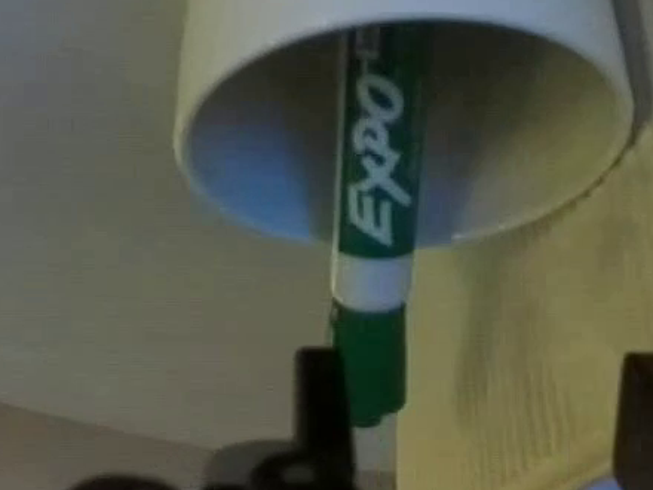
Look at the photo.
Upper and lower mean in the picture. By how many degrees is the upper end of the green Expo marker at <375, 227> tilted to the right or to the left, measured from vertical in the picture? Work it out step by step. Ends: upper <383, 24>; lower <367, 427>
Result: right by 2°
